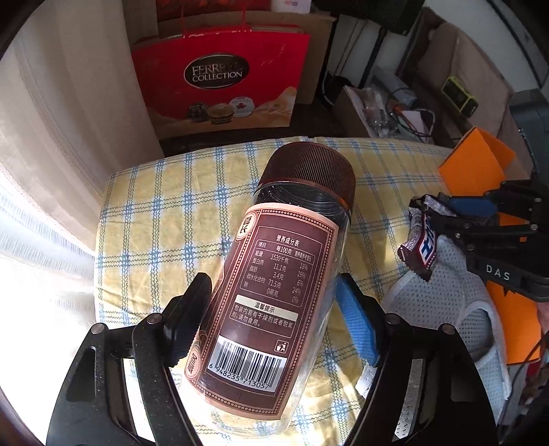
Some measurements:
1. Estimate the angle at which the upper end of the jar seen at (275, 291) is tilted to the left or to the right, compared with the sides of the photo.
18° to the right
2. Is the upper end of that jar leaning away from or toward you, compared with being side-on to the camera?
Away from me
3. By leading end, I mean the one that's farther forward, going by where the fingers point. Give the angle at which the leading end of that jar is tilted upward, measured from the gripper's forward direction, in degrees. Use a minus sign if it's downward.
46
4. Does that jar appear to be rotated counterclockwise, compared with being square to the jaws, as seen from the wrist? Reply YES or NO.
NO
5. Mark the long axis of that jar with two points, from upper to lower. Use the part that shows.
(318, 143) and (224, 432)
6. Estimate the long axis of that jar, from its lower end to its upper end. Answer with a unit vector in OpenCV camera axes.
[0.29, -0.83, 0.47]
